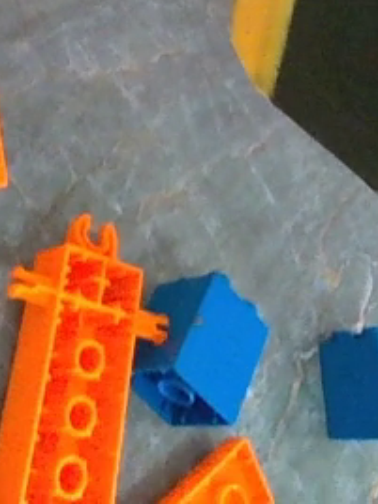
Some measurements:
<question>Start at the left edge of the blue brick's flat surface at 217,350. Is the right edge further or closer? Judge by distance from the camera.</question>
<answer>Further.</answer>
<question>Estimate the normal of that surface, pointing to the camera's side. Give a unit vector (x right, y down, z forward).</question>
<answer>(0.68, -0.16, -0.72)</answer>
